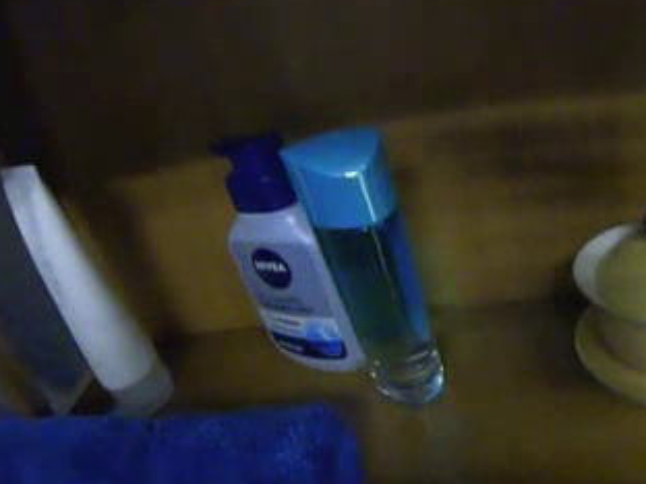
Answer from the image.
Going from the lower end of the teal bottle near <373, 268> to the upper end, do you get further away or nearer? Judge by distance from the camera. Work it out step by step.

Ends: upper <329, 132>; lower <421, 404>
Axis, lower to upper (right, down, forward): (-0.29, -0.82, -0.49)
Result: nearer

